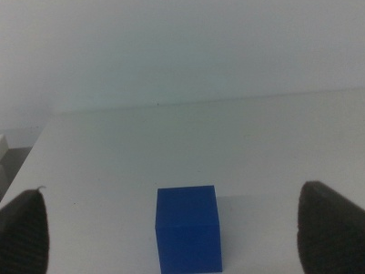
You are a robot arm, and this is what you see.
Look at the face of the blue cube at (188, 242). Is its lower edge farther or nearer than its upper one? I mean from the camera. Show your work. Normal (right, down, forward): (0.07, 0.51, -0.86)
Result: farther
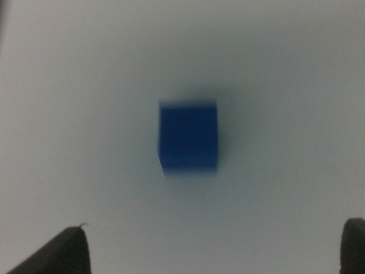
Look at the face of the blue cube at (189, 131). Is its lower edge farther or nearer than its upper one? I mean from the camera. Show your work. Normal (right, down, forward): (-0.07, -0.37, -0.93)
Result: nearer
